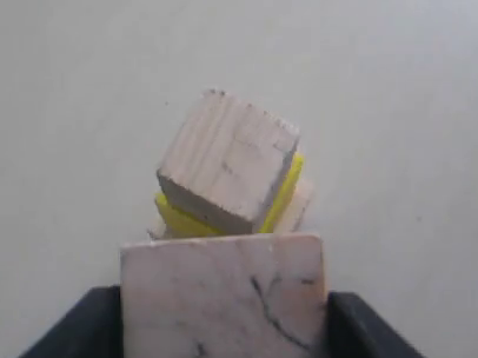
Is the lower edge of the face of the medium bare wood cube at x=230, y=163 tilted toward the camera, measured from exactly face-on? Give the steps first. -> Normal (right, down, forward): [0.02, -0.28, -0.96]
Result: yes
